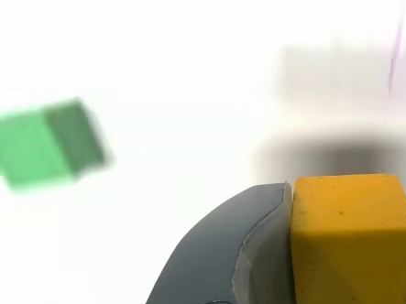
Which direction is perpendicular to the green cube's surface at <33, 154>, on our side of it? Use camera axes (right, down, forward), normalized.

[-0.15, 0.30, -0.94]

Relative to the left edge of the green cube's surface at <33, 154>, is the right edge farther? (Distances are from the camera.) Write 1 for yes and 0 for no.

0

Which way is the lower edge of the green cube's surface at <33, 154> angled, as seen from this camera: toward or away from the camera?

away

